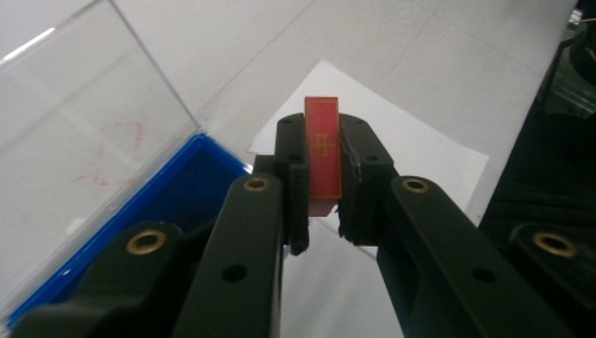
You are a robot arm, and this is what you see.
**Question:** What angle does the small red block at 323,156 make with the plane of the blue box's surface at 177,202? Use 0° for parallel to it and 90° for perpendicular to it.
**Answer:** 6°

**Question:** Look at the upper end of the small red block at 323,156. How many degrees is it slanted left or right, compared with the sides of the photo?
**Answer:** left by 5°

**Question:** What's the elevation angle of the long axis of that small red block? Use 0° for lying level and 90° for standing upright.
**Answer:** 7°

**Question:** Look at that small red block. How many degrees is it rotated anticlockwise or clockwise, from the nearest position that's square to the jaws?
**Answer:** anticlockwise by 4°

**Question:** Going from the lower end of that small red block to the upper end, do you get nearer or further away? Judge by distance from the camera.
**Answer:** further away

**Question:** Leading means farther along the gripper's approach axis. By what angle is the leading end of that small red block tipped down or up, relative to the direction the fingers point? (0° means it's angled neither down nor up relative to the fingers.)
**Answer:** up by 57°

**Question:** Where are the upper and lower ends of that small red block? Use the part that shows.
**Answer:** 318,95 and 329,216

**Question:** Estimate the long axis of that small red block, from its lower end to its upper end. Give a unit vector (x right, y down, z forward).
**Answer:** [-0.06, -0.96, 0.27]

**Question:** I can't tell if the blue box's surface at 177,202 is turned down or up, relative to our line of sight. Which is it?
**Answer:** up

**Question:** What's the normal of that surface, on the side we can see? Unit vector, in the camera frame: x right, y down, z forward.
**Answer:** [0.11, -0.38, -0.92]

